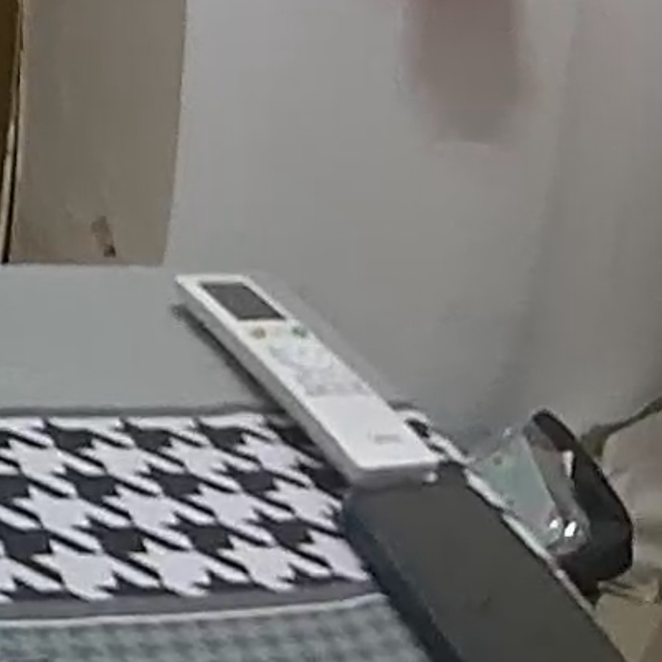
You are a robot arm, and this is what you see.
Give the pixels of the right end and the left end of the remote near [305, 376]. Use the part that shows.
[420, 491] and [182, 268]
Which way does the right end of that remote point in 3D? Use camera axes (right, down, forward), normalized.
x=0.58, y=0.42, z=-0.69
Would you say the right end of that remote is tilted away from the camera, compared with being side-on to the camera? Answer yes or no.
no
